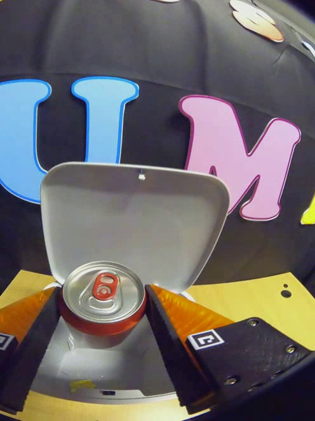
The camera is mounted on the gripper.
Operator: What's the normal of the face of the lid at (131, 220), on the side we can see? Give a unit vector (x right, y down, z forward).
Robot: [0.16, 0.50, -0.85]
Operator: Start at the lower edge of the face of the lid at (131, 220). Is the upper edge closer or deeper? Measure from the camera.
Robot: closer
